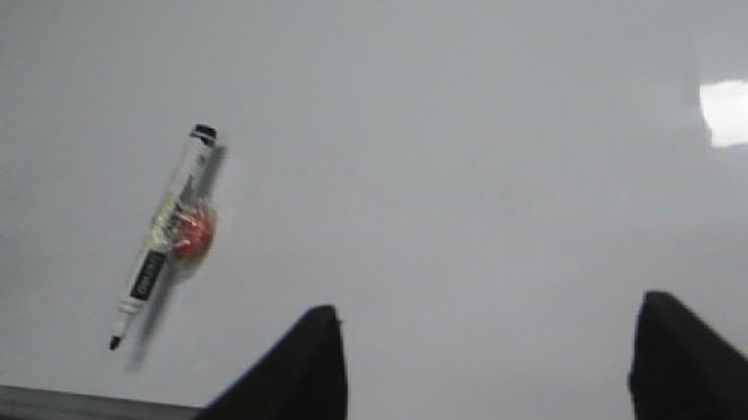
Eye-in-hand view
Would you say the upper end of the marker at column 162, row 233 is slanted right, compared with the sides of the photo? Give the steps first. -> Ends: upper column 207, row 125; lower column 113, row 350
Result: yep
